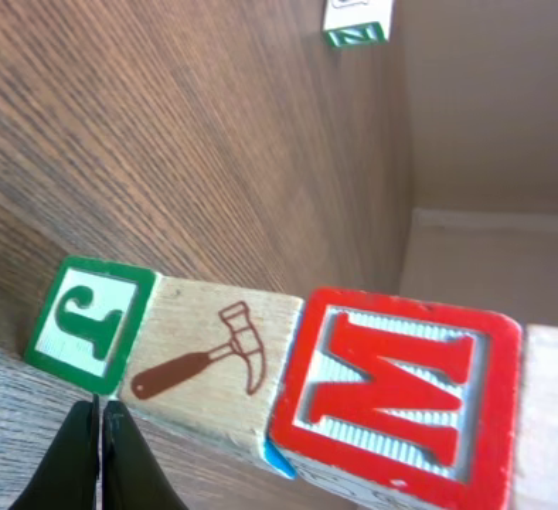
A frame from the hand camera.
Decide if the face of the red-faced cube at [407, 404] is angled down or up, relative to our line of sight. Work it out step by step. Normal (right, down, forward): (-0.21, -0.49, -0.85)
Result: up
